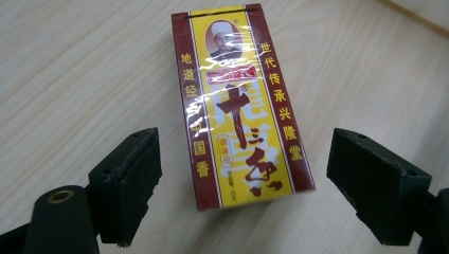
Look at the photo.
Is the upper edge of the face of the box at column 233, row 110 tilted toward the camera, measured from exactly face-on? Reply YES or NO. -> NO
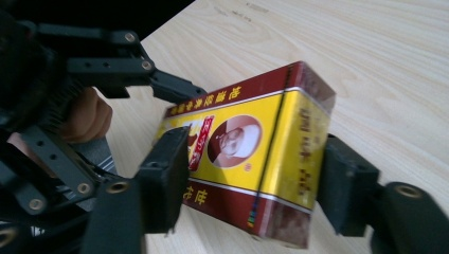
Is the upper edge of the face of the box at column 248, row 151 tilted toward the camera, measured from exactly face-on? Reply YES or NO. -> NO
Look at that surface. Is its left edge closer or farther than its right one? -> farther
